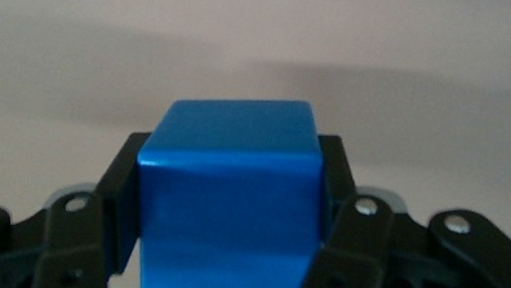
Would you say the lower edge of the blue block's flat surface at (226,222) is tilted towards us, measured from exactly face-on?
no
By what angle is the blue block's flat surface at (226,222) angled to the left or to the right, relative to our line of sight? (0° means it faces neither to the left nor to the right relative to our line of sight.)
left by 6°
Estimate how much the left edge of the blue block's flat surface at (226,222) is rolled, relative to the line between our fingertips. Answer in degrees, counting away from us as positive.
1
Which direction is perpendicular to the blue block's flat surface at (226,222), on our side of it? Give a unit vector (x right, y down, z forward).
x=-0.04, y=0.39, z=-0.92
